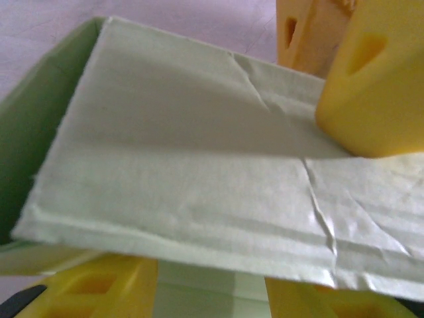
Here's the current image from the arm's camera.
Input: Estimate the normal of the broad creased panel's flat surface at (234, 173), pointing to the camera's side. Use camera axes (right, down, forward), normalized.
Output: [0.26, -0.44, -0.86]
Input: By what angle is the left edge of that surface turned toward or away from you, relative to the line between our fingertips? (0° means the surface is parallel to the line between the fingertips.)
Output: toward me by 15°
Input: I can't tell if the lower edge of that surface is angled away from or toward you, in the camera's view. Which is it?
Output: toward me
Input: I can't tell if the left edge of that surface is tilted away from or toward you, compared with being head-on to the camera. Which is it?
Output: toward me
